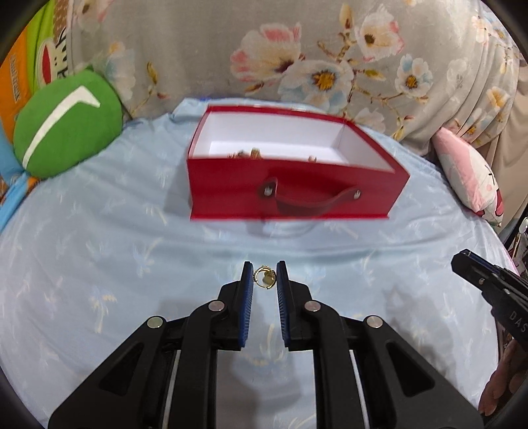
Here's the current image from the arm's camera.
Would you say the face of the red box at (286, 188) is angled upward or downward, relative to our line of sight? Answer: down
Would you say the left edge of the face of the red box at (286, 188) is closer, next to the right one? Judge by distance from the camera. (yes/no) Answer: yes
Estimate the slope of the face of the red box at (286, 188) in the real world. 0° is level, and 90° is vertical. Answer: 89°
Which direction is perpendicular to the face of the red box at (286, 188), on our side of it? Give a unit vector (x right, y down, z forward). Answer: [0.12, 0.70, -0.70]
